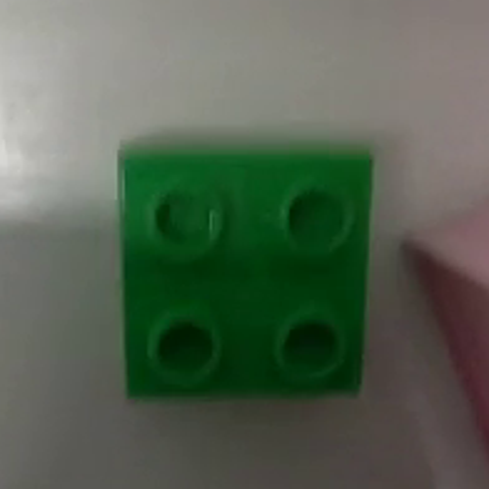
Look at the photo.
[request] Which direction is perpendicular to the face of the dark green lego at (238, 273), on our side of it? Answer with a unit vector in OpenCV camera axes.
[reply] (0.09, 0.10, -0.99)
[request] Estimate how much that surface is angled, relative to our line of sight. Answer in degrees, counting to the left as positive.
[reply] -5
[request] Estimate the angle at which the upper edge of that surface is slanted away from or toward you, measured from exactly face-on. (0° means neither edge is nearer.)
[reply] 7° toward
